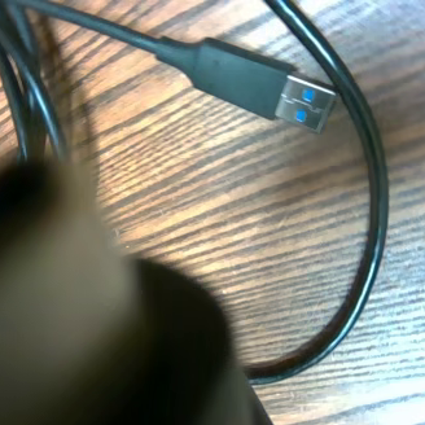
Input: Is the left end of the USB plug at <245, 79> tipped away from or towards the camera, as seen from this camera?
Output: Away
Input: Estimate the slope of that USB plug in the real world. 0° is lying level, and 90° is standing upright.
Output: 0°
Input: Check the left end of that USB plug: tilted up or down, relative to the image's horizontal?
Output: Up
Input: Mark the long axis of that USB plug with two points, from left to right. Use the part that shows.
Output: <159, 46> and <329, 112>
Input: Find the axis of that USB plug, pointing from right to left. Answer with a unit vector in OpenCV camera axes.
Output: [-0.88, -0.41, 0.23]
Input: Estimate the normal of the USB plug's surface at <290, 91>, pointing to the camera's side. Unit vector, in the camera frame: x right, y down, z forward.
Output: [-0.35, 0.34, -0.87]
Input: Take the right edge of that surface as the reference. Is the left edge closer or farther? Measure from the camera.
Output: Farther
